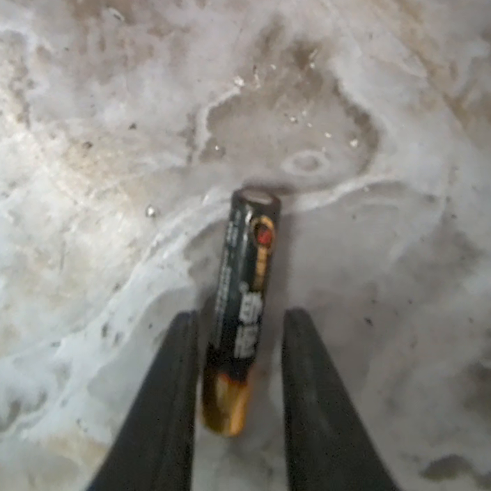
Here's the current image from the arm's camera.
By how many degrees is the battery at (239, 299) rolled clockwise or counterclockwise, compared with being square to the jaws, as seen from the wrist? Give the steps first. Ends: upper (256, 187); lower (219, 434)
Axis, lower to upper (right, down, forward): x=0.16, y=-0.92, z=-0.36
Fingers: x=-0.02, y=-0.72, z=0.69
Result: CW by 10 deg
